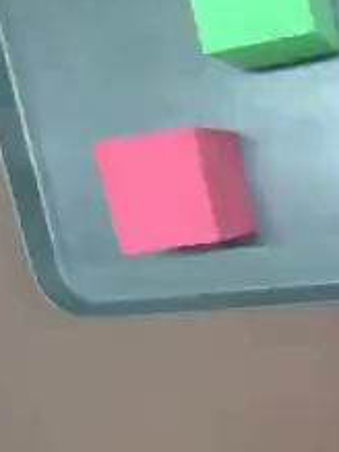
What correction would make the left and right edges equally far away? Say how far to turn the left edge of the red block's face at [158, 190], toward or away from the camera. Turn it 24 degrees toward the camera
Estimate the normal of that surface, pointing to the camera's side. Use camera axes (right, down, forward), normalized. x=-0.39, y=0.18, z=-0.91
